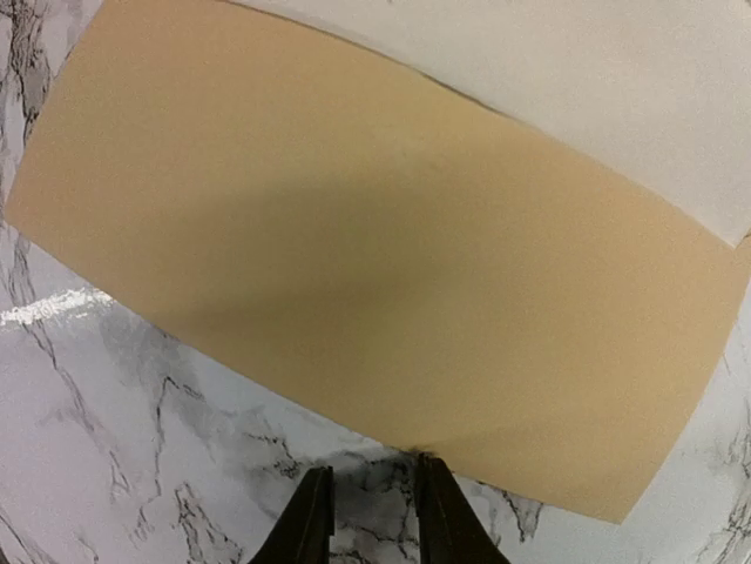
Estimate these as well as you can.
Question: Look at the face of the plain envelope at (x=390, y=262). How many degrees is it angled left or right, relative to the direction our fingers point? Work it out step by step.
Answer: Normal (right, down, forward): x=0.03, y=0.07, z=-1.00
Fingers: x=-0.03, y=-0.44, z=0.90
Result: 0 degrees

